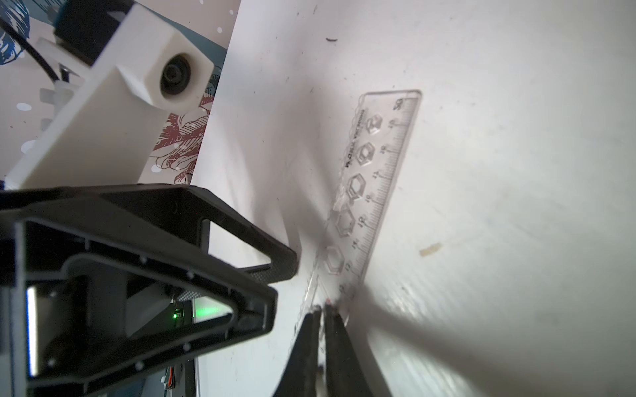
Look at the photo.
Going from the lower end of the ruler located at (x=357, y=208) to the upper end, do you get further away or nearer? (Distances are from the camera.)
nearer
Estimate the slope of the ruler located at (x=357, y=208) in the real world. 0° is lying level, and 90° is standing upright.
1°
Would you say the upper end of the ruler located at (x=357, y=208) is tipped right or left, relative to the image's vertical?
right
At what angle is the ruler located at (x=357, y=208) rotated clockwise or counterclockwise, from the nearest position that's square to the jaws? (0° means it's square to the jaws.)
clockwise by 15°
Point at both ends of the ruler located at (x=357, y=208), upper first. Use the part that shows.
(x=392, y=84) and (x=323, y=331)
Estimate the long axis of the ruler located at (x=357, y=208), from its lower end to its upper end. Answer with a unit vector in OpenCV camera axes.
[0.26, -0.95, -0.15]
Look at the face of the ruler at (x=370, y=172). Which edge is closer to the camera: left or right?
the right edge
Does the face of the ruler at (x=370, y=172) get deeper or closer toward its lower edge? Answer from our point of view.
closer
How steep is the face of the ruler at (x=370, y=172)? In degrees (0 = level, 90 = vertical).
1°
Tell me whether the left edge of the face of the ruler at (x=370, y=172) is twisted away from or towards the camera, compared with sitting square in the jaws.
away from the camera
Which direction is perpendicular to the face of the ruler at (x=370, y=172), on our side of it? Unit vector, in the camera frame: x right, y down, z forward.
[-0.79, -0.10, -0.60]
